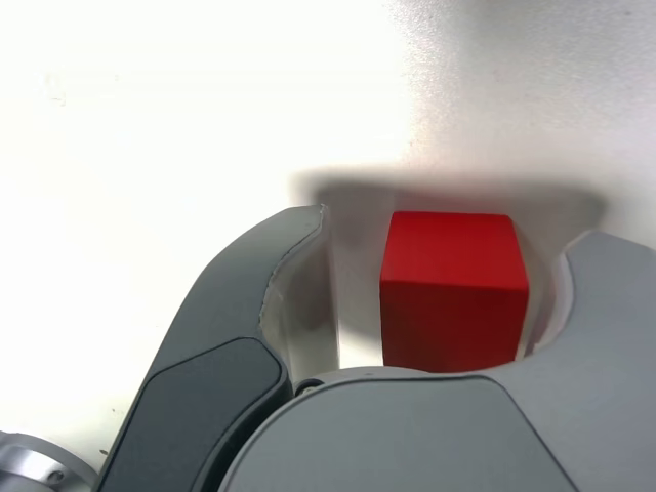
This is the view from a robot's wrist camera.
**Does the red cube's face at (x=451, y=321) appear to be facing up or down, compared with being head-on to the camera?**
Down.

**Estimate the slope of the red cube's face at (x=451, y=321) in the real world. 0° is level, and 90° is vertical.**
8°.

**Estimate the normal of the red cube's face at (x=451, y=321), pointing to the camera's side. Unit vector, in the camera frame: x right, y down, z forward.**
x=-0.21, y=0.46, z=-0.86

